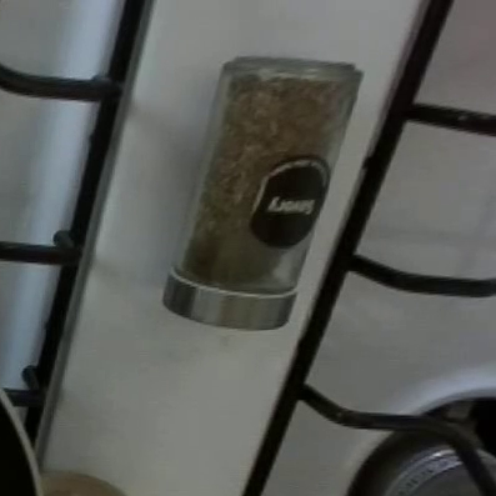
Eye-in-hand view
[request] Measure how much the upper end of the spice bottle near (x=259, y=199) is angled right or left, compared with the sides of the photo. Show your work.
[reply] Ends: upper (x=297, y=59); lower (x=224, y=326)
Result: right by 15°
